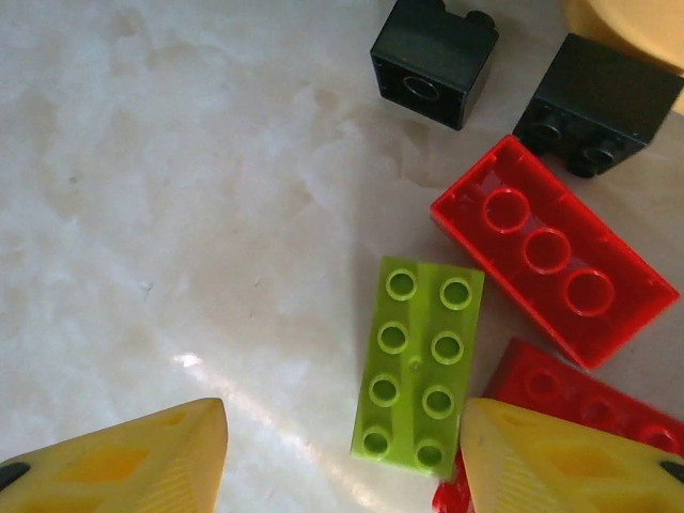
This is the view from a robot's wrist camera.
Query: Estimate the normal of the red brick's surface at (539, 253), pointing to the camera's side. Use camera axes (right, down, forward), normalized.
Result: (-0.24, -0.02, -0.97)
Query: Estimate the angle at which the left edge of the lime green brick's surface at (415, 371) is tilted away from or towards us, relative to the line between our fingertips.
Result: Away from us by 12°.
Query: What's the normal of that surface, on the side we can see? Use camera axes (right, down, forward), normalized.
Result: (-0.21, -0.09, -0.97)
